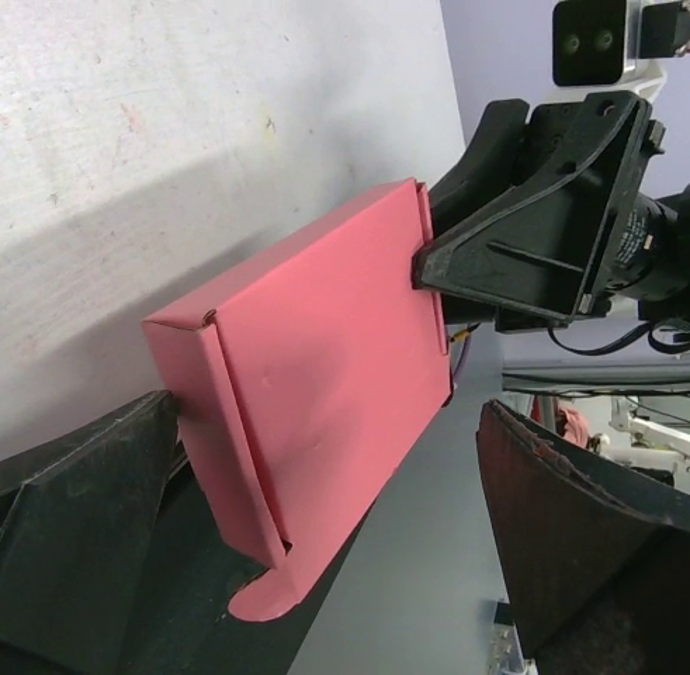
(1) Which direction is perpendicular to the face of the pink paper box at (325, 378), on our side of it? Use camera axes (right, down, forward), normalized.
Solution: (0.82, 0.07, -0.57)
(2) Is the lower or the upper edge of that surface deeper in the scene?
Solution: lower
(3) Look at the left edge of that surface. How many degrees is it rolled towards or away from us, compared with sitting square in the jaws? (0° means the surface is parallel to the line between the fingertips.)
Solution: towards by 56 deg
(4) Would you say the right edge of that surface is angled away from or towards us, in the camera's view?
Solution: away
